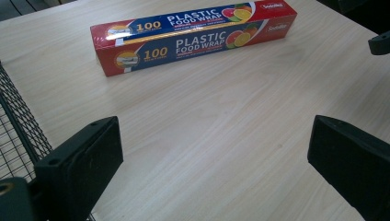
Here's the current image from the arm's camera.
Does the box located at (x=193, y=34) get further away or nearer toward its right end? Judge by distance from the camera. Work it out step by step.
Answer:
Ends: right (x=296, y=16); left (x=96, y=52)
Axis, left to right (right, down, forward): [0.92, -0.27, 0.29]
Result: further away
